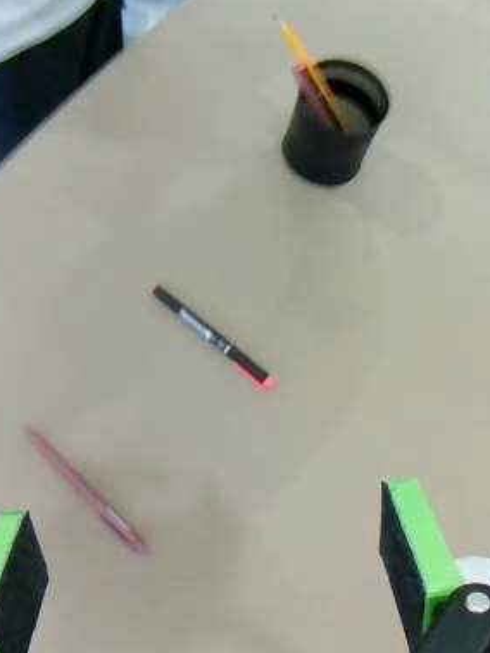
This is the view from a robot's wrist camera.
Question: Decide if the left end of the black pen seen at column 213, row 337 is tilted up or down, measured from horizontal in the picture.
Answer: up

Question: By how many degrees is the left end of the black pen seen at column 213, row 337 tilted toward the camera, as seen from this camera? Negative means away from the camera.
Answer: -8

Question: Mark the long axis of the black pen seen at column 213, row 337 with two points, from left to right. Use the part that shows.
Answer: column 154, row 288 and column 272, row 386

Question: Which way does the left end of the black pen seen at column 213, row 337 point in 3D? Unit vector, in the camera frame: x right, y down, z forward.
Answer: x=-0.77, y=-0.63, z=0.11

